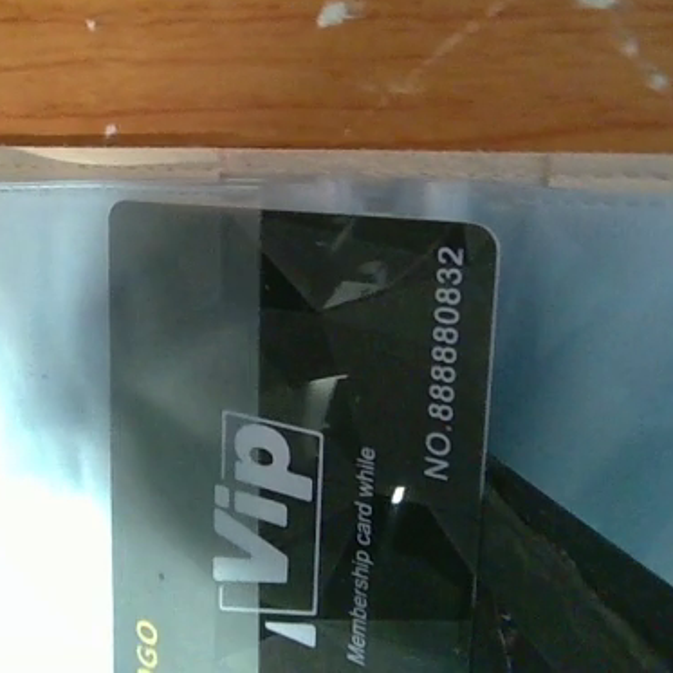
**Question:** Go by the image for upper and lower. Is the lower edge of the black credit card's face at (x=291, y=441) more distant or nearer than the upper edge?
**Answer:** More distant.

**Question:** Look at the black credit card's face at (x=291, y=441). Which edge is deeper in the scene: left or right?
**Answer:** Left.

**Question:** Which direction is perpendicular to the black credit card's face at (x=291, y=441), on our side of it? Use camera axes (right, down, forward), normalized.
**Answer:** x=-0.31, y=0.19, z=-0.93

